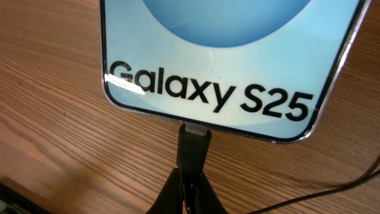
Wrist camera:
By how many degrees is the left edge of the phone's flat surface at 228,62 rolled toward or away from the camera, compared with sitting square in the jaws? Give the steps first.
Normal (right, down, forward): x=-0.21, y=0.29, z=-0.93
Line between the fingertips: x=1.00, y=0.01, z=0.00
Result: Away by 12 degrees.
